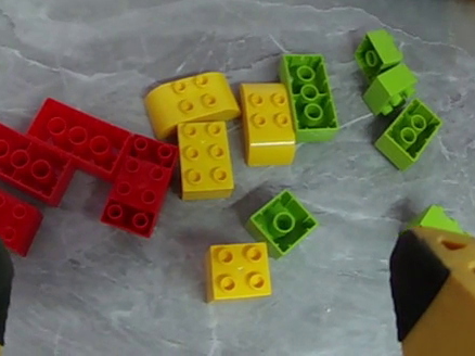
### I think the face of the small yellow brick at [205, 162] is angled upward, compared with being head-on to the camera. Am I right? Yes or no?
Yes

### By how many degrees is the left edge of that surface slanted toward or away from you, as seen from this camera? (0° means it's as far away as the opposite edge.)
7 degrees toward

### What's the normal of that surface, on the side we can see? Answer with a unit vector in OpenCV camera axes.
[0.18, -0.33, -0.93]

